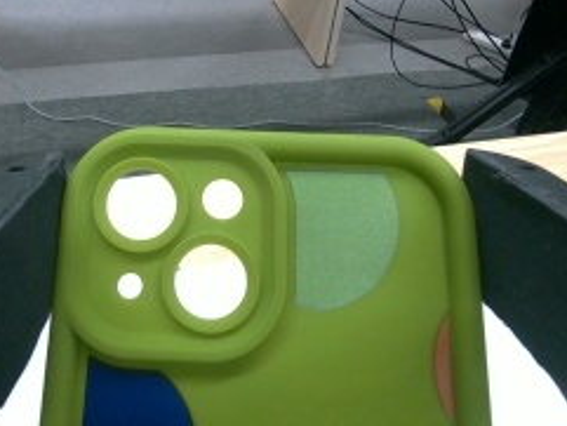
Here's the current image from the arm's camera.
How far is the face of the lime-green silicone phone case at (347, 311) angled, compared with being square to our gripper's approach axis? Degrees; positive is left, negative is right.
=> -1
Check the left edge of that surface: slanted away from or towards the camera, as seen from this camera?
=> towards
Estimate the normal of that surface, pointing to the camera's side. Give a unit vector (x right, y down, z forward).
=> (0.13, -0.04, -0.99)
